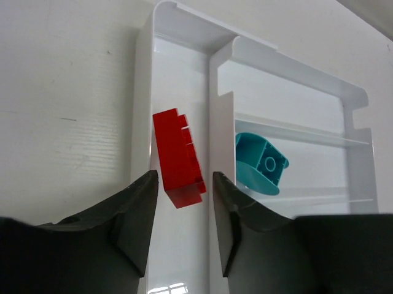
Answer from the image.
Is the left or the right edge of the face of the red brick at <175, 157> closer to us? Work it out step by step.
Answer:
Normal (right, down, forward): (-0.27, -0.47, -0.84)
Result: right
